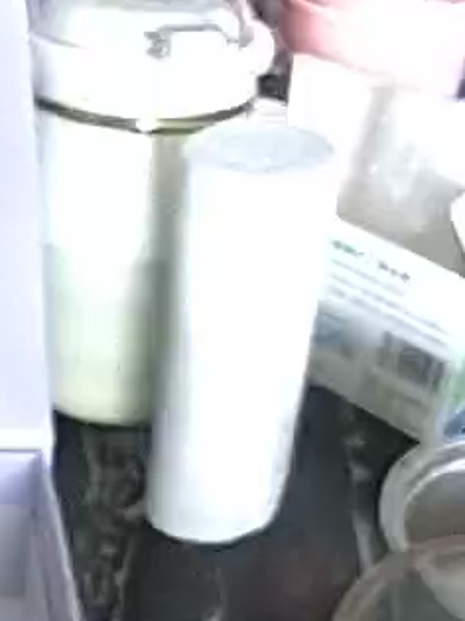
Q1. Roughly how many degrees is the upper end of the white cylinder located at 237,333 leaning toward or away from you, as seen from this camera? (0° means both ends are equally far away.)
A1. toward by 31°

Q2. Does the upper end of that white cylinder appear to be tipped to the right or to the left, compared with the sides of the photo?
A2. right

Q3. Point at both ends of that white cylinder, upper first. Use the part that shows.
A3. 267,121 and 202,544

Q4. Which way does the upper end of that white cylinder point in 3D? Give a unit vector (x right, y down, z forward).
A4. x=0.13, y=-0.86, z=-0.49

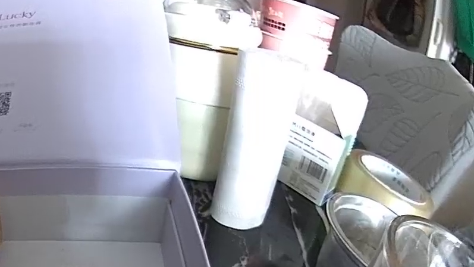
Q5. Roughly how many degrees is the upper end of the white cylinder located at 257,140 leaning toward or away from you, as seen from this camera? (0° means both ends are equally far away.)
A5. toward by 21°

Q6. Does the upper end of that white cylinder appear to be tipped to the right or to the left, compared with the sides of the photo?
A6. right

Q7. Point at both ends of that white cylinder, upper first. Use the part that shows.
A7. 277,52 and 231,227

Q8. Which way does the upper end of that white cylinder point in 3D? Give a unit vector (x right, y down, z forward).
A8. x=0.24, y=-0.91, z=-0.34

